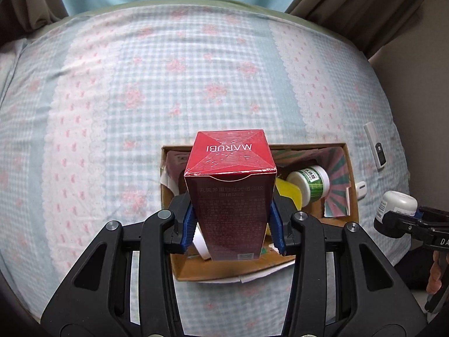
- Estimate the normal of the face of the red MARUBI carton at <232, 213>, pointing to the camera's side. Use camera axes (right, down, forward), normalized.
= [-0.02, 0.63, -0.77]
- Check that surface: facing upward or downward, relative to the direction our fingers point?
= down
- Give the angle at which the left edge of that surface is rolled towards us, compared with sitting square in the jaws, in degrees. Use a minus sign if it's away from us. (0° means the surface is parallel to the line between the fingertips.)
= 1
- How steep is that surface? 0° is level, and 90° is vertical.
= 50 degrees
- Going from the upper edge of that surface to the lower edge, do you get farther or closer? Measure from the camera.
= farther
